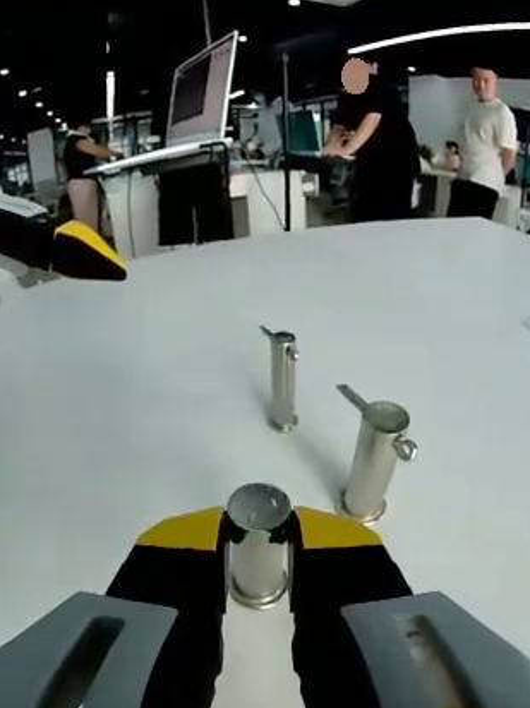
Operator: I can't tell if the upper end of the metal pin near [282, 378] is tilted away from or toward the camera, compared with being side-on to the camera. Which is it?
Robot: toward
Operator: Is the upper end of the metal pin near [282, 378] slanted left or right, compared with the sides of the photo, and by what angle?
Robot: 1 deg right
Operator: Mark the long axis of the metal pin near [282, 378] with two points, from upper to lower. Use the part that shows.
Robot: [283, 326] and [281, 431]
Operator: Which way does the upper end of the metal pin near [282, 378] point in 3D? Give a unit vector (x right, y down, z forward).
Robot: (-0.01, -0.83, -0.56)
